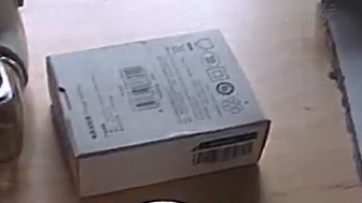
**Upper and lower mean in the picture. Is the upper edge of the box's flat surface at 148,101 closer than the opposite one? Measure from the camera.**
No.

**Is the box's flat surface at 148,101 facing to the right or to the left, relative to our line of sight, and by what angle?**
3° to the right.

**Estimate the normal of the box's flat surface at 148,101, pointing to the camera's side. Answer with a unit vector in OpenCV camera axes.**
(0.07, -0.69, -0.72)

